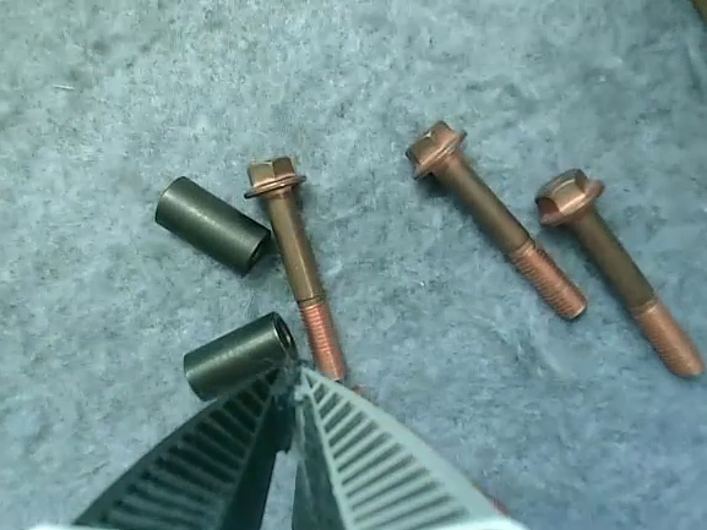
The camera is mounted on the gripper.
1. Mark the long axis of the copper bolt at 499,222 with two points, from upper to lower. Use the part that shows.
422,134 and 579,315
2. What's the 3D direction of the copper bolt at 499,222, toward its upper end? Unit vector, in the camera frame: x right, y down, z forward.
x=-0.67, y=-0.73, z=-0.13
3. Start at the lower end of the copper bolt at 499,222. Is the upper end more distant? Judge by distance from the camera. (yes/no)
no
